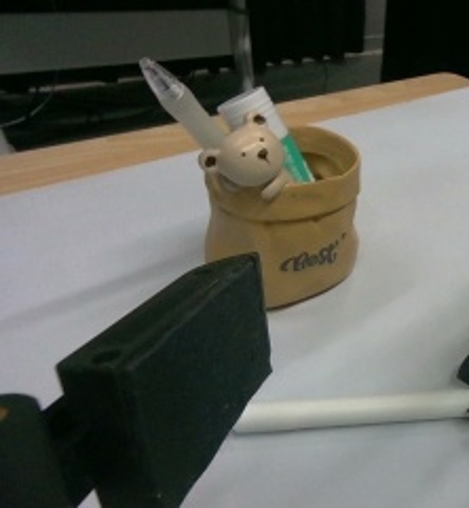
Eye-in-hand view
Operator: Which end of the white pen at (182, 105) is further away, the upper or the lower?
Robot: lower
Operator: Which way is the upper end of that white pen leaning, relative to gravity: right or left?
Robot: left
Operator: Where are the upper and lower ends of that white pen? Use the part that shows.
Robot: (141, 59) and (219, 146)
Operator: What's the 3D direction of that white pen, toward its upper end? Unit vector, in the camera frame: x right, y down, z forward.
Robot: x=-0.47, y=-0.39, z=-0.79
